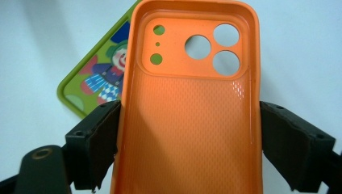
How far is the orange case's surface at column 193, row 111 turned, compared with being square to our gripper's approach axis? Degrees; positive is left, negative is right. 2
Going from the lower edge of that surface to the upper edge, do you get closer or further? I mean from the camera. further
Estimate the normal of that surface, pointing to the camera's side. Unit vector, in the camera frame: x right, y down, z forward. [-0.02, -0.22, -0.98]
